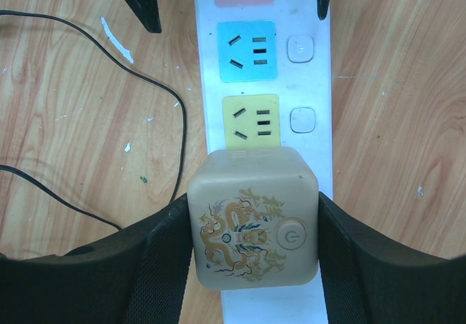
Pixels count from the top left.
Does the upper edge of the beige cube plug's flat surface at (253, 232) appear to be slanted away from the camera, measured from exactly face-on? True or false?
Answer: false
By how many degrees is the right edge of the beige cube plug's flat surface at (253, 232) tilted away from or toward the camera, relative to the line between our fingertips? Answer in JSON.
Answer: {"direction": "away", "degrees": 3}
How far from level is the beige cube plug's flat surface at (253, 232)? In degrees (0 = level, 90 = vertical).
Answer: 1°
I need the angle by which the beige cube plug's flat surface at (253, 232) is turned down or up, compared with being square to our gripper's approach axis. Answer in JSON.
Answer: {"direction": "up", "degrees": 38}
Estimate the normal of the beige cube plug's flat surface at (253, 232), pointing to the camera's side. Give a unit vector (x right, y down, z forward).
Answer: x=-0.08, y=0.20, z=-0.98
